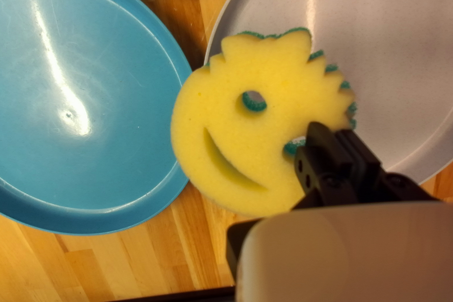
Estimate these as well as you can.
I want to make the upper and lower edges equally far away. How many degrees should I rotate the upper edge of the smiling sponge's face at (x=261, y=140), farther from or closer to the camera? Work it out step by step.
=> Normal (right, down, forward): (-0.09, 0.35, -0.93)
Result: turn it 19° farther from the camera
